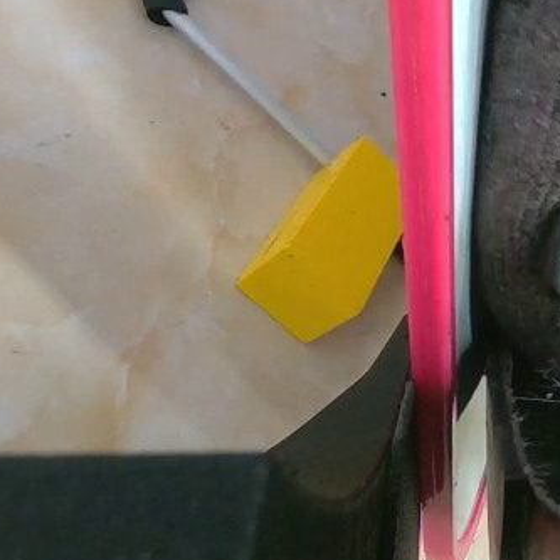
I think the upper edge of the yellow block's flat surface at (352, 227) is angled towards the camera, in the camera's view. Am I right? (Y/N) N
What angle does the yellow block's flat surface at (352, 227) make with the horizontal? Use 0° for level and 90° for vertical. 4 degrees
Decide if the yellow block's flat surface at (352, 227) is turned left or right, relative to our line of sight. right
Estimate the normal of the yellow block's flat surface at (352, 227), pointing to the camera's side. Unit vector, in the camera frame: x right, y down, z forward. [0.52, -0.30, -0.80]
